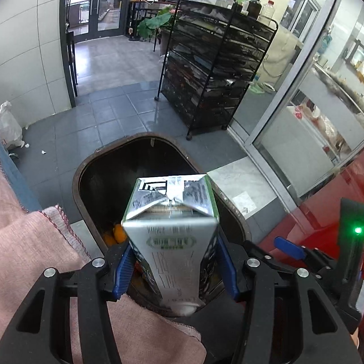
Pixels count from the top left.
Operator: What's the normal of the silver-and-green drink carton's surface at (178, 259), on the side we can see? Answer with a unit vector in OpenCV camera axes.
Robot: [0.03, 0.49, -0.87]
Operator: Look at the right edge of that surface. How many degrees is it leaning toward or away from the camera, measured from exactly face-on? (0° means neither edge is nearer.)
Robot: 1 degree away
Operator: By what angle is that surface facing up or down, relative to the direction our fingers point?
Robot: 15 degrees down
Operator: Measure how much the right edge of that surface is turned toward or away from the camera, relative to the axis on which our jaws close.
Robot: 0 degrees
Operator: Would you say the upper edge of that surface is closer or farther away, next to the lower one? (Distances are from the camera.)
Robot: closer
